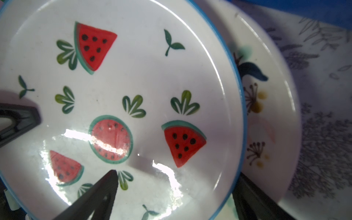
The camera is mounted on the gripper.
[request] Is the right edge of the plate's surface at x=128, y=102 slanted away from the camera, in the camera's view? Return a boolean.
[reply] False
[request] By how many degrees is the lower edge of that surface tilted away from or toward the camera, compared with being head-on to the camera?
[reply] Away from the camera by 8 degrees.
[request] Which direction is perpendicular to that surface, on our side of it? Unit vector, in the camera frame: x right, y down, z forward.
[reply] (-0.12, 0.17, -0.98)
